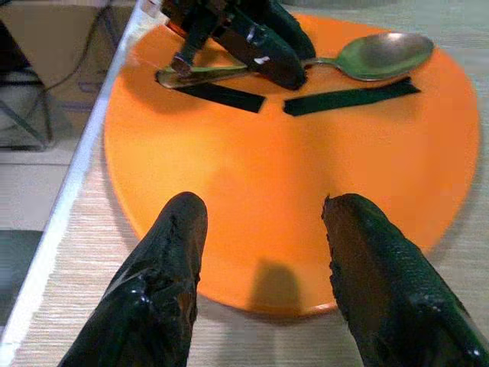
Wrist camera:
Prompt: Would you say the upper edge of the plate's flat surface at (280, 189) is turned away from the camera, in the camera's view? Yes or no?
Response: Yes

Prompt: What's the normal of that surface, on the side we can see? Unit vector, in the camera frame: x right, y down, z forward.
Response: x=-0.02, y=-0.59, z=-0.81

